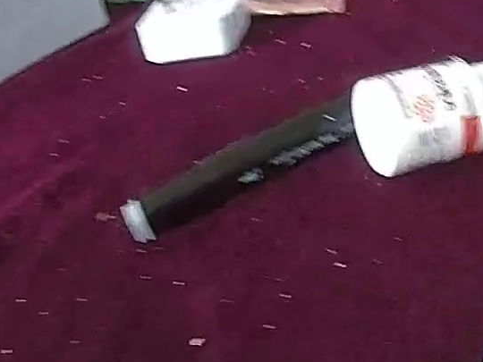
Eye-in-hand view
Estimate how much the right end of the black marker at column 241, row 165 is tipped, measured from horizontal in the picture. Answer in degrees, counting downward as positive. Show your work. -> Ends: right column 359, row 107; left column 127, row 230
Result: -28
